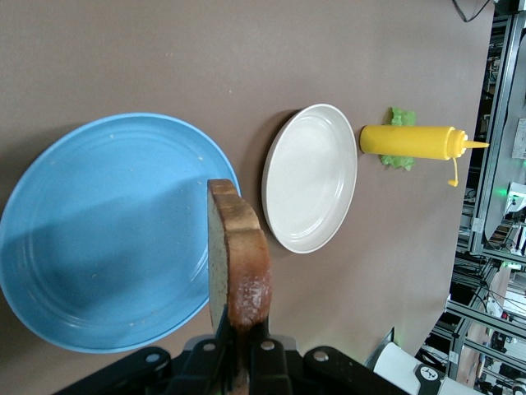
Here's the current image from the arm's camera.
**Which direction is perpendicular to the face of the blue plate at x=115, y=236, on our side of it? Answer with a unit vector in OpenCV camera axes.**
[0.74, 0.17, -0.66]

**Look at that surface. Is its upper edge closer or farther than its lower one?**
Closer.

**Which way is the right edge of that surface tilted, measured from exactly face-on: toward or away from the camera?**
Away.

